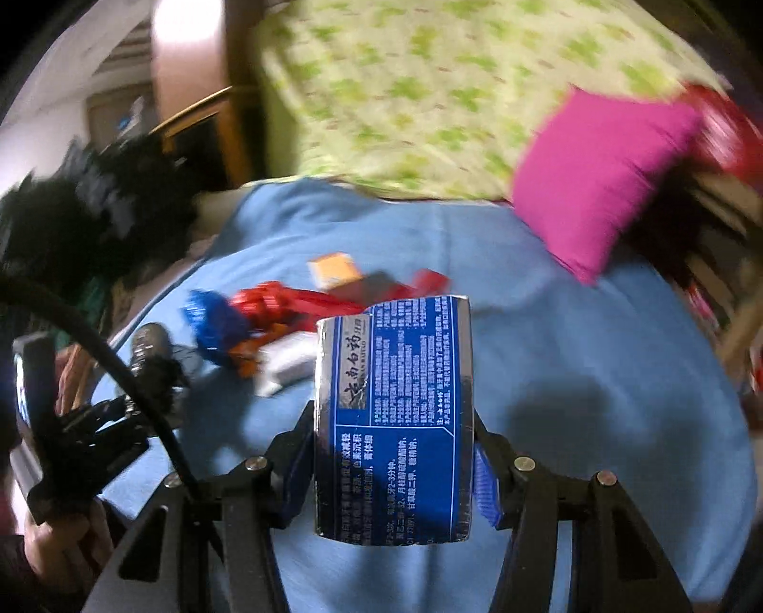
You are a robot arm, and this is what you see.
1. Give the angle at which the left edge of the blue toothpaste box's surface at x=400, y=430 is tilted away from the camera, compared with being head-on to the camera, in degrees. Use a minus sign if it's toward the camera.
2
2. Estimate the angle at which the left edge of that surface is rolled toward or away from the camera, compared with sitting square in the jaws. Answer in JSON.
{"direction": "away", "degrees": 5}
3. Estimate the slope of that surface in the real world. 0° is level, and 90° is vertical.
32 degrees.
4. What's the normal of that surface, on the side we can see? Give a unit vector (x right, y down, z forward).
[-0.09, -0.36, -0.93]
